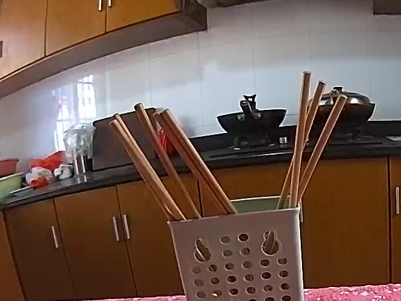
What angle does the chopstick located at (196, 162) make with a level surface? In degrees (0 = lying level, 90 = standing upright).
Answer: 58°
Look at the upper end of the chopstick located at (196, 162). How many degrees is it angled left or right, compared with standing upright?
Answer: left by 28°
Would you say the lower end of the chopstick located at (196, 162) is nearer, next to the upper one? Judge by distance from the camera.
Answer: nope
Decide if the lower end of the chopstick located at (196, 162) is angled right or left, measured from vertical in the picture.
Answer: right
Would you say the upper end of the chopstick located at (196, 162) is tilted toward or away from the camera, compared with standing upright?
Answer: toward the camera
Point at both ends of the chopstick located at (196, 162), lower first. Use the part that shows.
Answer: (233, 215) and (159, 110)
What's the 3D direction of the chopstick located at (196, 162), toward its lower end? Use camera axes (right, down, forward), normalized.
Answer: x=0.55, y=0.78, z=0.29
